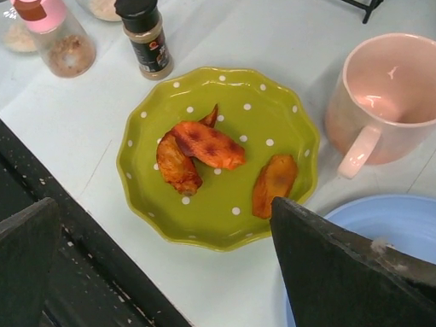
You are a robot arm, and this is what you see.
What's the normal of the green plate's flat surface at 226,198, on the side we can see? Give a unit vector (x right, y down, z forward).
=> (-0.04, -0.38, -0.92)
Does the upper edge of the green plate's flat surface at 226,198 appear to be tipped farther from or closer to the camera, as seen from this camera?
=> Farther.
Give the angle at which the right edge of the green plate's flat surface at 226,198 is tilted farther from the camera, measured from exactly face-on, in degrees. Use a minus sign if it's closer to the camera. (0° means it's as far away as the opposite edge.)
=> -1
